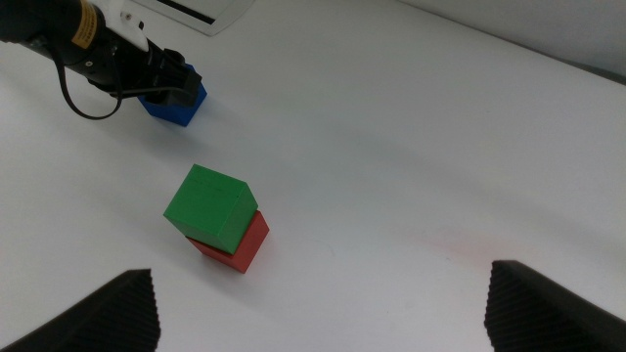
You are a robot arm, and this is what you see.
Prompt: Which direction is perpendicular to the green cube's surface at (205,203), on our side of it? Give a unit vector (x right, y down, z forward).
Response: (-0.06, -0.43, -0.90)

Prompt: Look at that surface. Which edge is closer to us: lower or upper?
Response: lower

